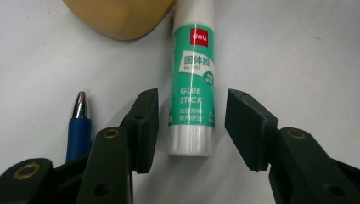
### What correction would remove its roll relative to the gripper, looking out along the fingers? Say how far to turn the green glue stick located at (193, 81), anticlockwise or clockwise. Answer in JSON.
{"turn": "anticlockwise", "degrees": 2}

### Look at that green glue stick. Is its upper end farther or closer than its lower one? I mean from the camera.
Farther.

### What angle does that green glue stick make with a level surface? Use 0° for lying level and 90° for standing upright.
1°.

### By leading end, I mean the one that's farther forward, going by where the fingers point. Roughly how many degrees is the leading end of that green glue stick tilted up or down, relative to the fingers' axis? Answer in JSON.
{"direction": "up", "degrees": 59}

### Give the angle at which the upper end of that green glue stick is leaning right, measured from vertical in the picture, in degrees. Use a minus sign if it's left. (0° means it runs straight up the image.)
0

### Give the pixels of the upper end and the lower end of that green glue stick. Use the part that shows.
(193, 0) and (192, 155)

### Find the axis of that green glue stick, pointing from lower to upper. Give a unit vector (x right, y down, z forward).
x=0.02, y=-0.97, z=0.23

